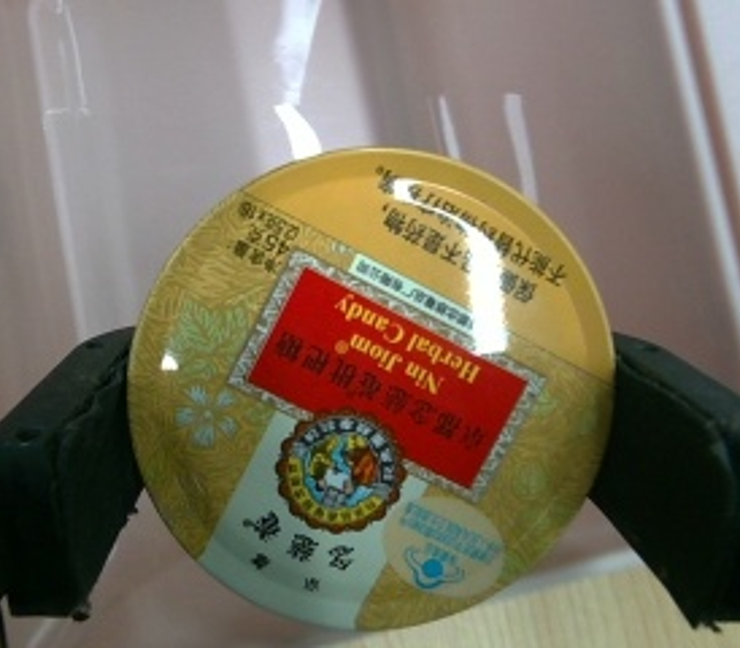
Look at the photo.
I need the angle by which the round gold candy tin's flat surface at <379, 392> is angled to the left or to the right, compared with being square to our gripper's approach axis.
to the right by 2 degrees

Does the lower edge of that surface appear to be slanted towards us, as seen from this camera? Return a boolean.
false

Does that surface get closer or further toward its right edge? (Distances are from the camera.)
further

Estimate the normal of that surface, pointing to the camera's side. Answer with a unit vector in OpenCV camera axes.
[0.14, 0.07, -0.99]

